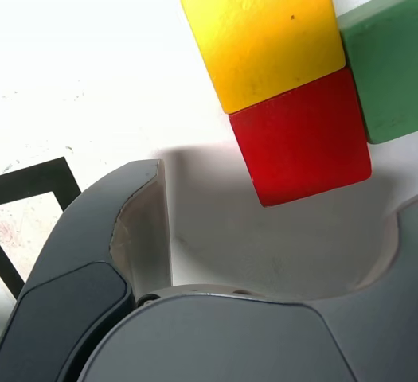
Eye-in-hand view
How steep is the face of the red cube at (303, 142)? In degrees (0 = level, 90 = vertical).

2°

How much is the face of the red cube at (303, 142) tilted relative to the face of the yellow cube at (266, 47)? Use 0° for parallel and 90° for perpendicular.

2°

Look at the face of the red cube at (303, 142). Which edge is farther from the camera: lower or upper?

Lower

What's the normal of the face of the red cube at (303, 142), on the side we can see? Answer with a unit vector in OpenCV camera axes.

x=-0.06, y=0.42, z=-0.90

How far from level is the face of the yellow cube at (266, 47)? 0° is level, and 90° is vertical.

1°

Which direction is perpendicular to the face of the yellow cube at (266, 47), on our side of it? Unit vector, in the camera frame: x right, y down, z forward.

x=-0.06, y=0.46, z=-0.89

